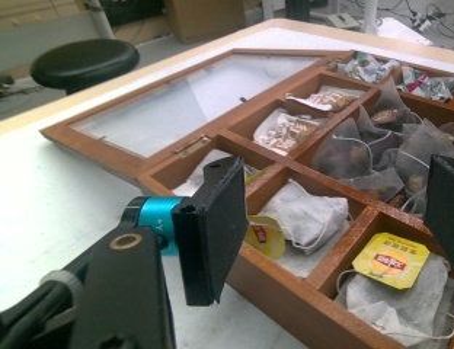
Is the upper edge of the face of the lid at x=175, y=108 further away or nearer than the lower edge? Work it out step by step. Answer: Normal (right, down, forward): x=-0.20, y=-0.75, z=-0.63
Result: further away
